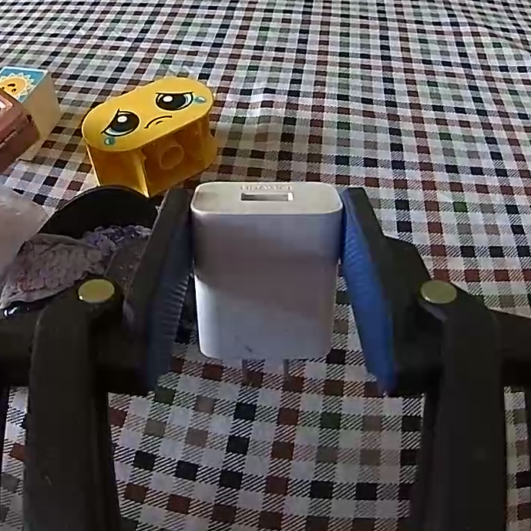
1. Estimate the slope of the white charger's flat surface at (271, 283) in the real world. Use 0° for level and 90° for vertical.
63°
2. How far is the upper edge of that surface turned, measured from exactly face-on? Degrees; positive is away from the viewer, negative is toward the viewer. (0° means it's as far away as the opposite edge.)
-33
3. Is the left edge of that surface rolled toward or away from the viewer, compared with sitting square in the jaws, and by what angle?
0°
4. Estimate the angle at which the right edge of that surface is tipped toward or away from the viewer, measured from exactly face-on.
Away from the viewer by 1°
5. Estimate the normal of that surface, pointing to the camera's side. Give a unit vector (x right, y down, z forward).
[0.01, 0.51, -0.86]
